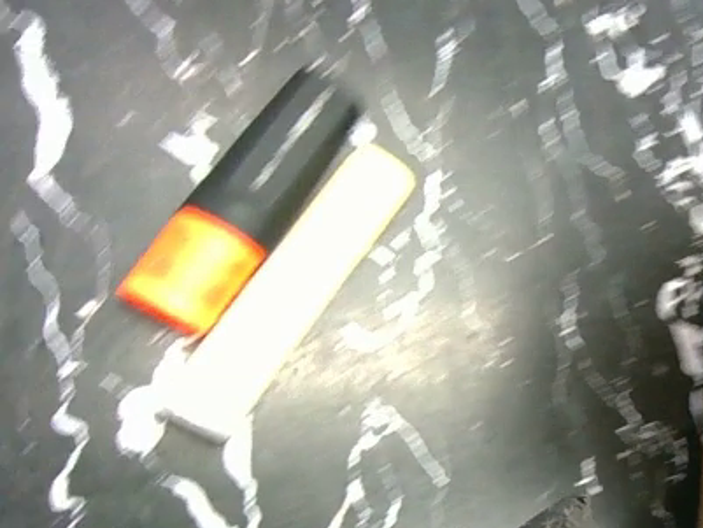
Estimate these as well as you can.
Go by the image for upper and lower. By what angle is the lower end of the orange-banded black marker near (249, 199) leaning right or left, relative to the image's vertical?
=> left by 37 degrees
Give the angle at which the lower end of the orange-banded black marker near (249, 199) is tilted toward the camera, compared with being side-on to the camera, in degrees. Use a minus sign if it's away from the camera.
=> 22
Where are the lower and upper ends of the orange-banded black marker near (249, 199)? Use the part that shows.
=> (160, 319) and (335, 85)
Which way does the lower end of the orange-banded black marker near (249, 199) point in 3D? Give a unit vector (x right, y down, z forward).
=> (-0.49, 0.79, -0.36)
